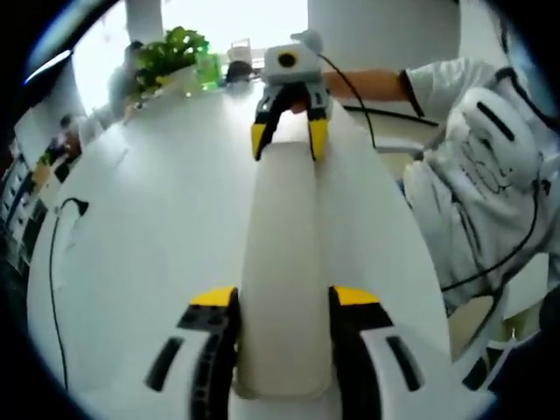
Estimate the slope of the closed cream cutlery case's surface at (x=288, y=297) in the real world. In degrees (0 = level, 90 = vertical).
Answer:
7 deg
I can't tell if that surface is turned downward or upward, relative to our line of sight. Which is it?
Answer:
upward
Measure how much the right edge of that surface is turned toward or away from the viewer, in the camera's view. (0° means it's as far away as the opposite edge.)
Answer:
1 deg toward the viewer
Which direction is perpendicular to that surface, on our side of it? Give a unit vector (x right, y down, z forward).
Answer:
[-0.04, -0.70, -0.72]
